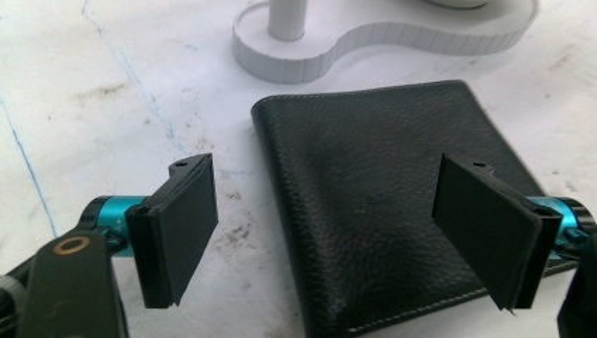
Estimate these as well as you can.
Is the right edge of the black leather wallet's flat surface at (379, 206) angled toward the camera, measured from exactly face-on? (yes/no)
No.
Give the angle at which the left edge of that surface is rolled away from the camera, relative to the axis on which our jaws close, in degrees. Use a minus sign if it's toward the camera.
-8
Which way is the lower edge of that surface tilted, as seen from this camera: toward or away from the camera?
Toward.
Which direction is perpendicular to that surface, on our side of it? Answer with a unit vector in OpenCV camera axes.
[0.13, -0.53, -0.84]
